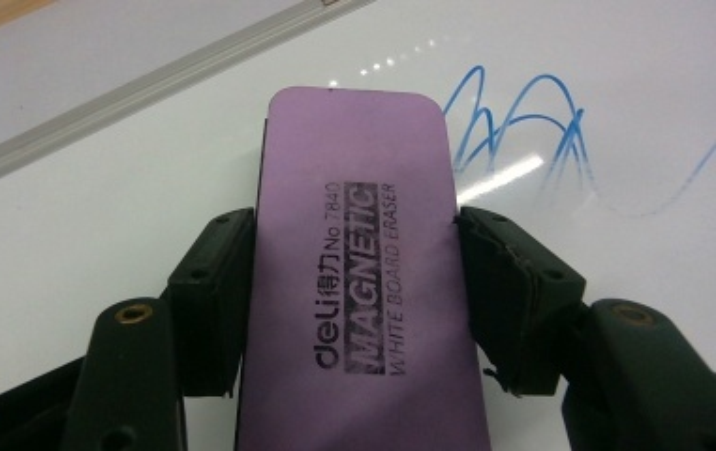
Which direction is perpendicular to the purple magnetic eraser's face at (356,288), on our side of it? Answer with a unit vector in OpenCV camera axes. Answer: [0.14, -0.41, -0.90]
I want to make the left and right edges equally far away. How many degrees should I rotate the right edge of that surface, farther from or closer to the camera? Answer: Turn it 8° closer to the camera
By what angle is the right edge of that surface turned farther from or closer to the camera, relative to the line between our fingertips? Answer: 3° farther
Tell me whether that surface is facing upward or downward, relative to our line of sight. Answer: Up
